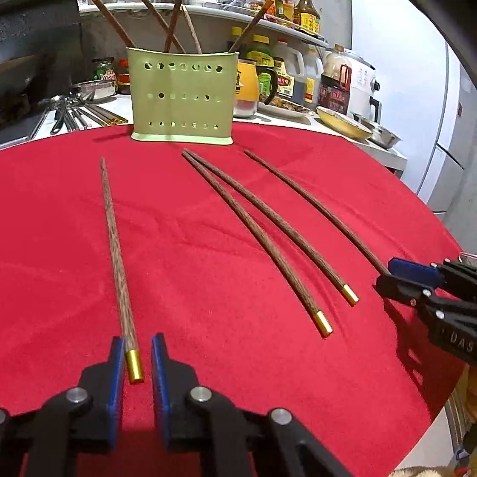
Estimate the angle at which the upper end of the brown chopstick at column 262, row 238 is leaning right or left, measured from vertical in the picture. 38 degrees left
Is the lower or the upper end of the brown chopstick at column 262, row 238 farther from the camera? the upper end
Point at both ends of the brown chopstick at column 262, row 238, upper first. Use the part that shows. column 183, row 152 and column 328, row 335
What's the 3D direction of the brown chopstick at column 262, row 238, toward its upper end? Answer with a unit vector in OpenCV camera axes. (-0.48, -0.63, 0.61)
